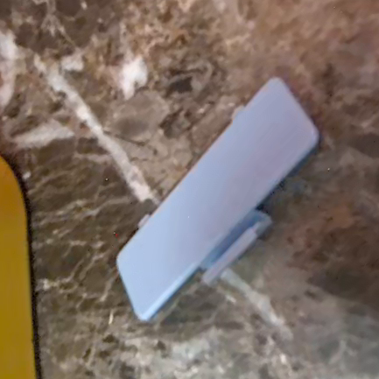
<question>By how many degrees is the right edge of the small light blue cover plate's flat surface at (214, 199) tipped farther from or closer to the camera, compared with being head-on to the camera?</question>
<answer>closer by 31 deg</answer>
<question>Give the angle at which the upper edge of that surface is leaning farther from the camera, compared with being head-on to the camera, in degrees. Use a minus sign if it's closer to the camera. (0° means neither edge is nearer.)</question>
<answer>-5</answer>
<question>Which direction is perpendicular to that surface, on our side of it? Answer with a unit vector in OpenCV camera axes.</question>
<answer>x=-0.54, y=0.05, z=-0.84</answer>
